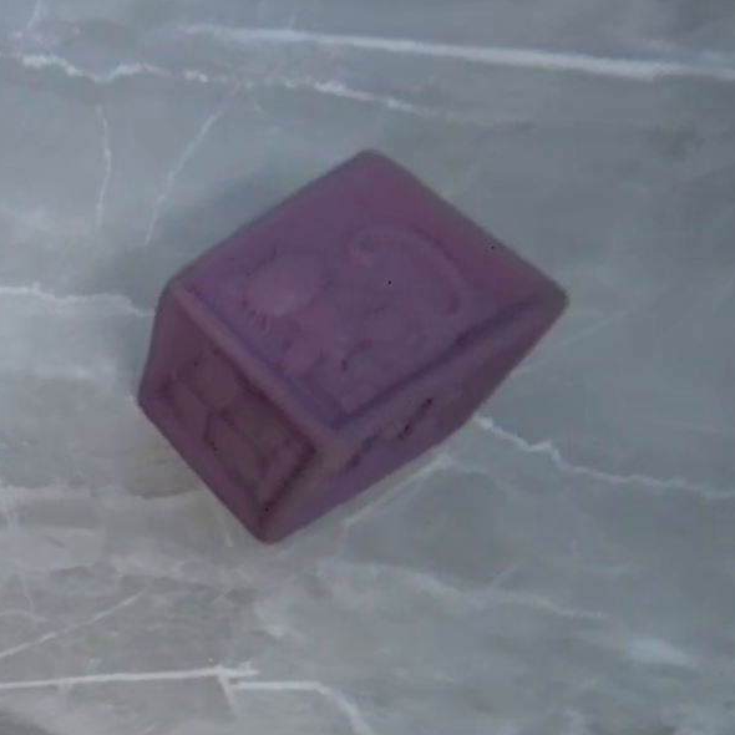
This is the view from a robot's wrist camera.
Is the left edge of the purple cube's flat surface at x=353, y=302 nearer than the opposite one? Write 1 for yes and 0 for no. 1
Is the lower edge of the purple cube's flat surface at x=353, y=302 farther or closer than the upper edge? Closer.
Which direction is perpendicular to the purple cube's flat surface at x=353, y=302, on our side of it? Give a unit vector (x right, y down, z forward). [0.26, -0.50, -0.83]
